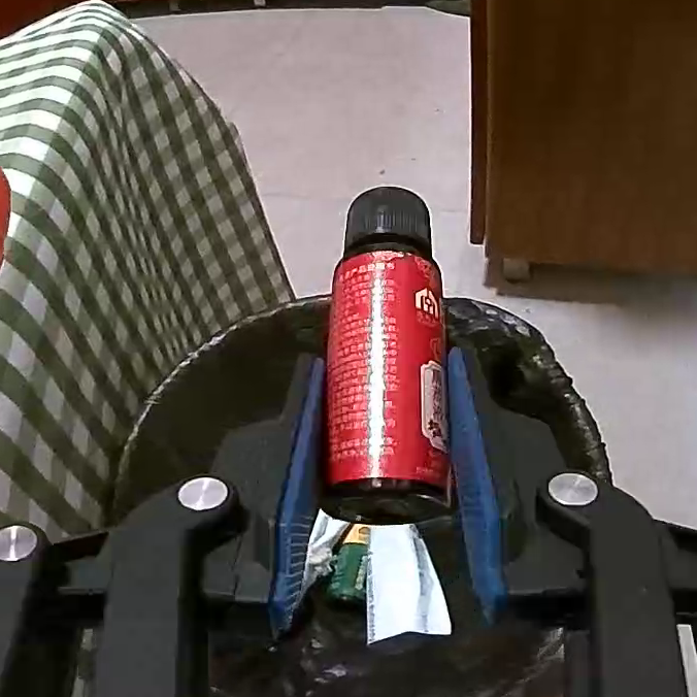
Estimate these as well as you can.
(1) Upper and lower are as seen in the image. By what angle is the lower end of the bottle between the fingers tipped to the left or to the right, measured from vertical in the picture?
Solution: Left by 1 degree.
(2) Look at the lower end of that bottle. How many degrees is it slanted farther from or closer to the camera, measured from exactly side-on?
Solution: Closer by 35 degrees.
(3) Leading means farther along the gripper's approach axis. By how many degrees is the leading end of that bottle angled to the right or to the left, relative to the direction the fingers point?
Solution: Right by 1 degree.
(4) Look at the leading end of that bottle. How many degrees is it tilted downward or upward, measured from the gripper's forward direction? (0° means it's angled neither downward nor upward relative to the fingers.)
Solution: Up by 31 degrees.
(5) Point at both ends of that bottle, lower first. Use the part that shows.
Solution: [381, 523] and [388, 187]
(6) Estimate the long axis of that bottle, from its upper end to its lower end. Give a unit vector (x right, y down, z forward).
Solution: x=-0.05, y=0.84, z=-0.54
